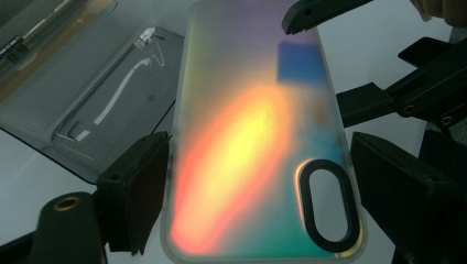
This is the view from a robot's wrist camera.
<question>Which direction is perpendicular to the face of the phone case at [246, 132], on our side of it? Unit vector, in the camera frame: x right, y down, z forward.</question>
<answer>x=-0.05, y=-0.49, z=-0.87</answer>
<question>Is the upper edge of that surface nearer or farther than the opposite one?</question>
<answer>Farther.</answer>
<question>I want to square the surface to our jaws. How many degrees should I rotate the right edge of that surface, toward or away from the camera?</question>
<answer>Turn it 3 degrees away from the camera.</answer>
